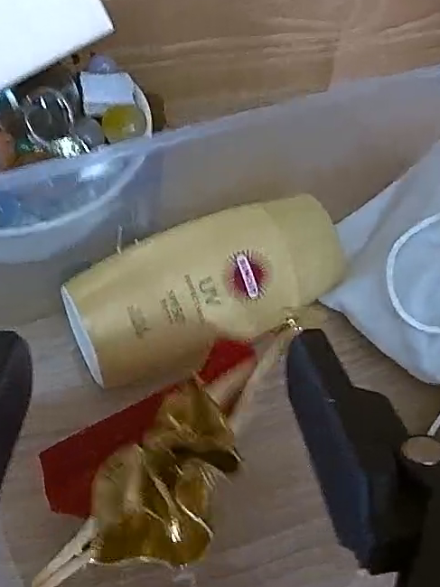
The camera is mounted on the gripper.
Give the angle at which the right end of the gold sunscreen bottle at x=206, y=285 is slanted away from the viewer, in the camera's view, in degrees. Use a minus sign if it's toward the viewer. 21
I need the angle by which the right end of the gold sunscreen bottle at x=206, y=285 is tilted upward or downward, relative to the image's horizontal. 23° up.
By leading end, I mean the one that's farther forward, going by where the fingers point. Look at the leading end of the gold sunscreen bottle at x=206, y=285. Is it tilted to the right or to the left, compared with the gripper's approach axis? Right.
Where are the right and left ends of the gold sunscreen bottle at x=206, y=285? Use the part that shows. x=334, y=229 and x=75, y=338
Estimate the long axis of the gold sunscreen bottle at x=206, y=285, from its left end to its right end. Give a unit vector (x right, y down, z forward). [0.86, -0.37, 0.36]
